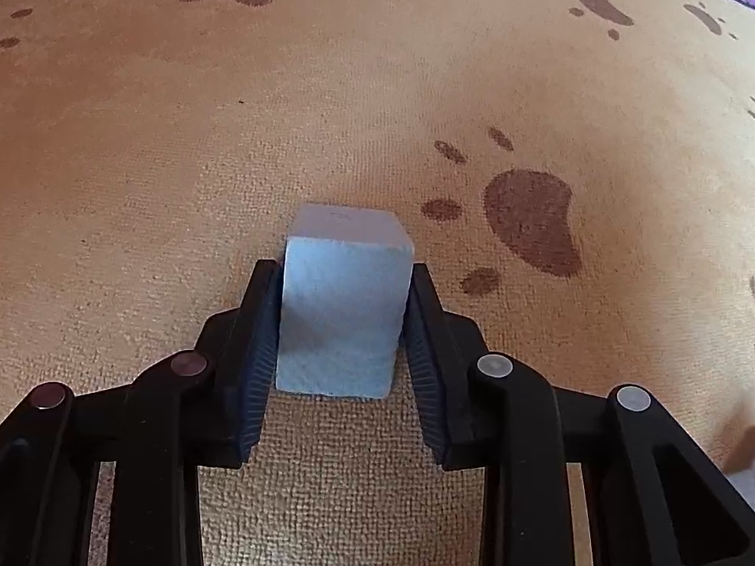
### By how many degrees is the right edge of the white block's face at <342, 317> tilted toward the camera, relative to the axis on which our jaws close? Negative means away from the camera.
0

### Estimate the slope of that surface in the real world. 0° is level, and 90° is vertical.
44°

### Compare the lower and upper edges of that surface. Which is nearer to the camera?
The upper edge

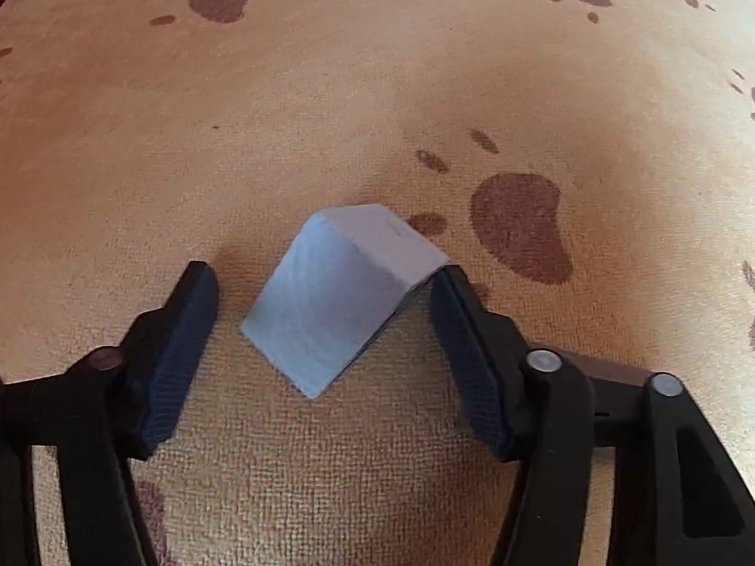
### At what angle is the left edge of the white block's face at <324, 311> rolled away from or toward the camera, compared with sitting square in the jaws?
31° away from the camera

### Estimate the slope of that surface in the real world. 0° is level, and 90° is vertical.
47°

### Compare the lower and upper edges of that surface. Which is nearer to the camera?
The upper edge

